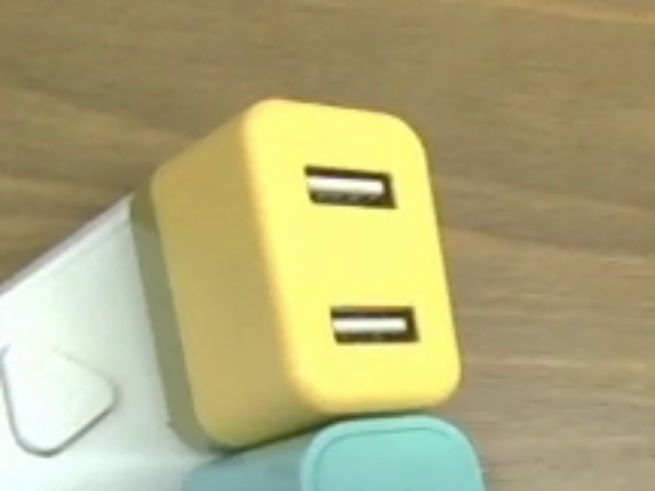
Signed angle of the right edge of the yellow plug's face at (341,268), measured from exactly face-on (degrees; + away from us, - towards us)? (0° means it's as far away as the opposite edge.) 23
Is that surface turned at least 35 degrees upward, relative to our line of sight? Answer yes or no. no
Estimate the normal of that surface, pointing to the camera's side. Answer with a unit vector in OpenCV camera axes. (0.38, -0.26, -0.89)
